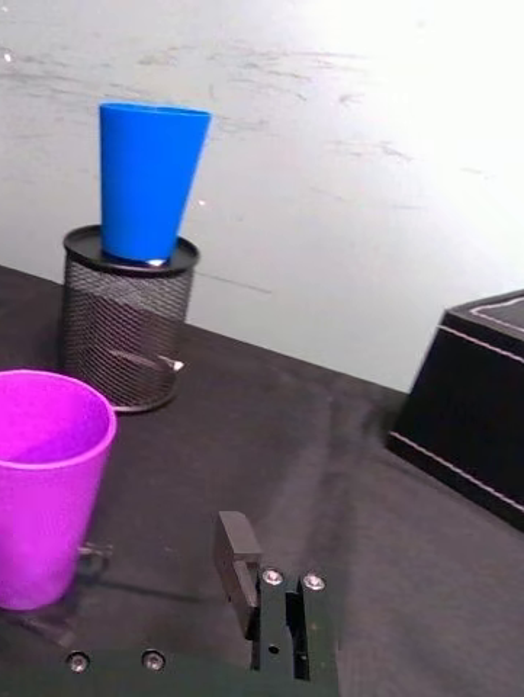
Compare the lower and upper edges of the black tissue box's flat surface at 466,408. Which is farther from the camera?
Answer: lower
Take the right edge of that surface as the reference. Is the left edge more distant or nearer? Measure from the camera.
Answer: more distant
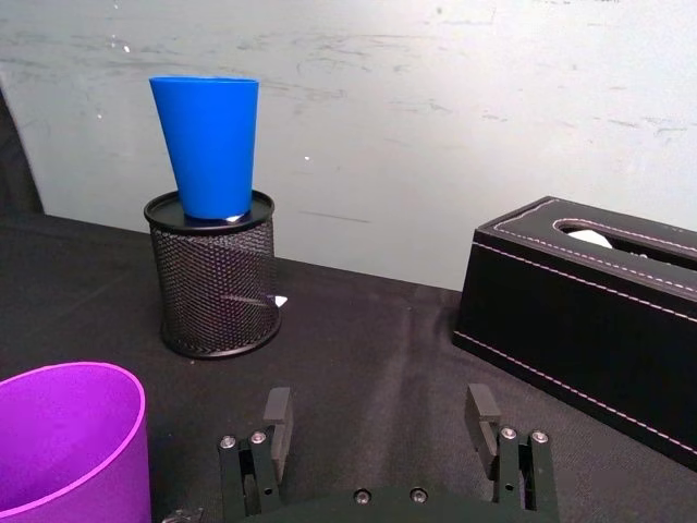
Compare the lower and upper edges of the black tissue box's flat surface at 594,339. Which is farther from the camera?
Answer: lower
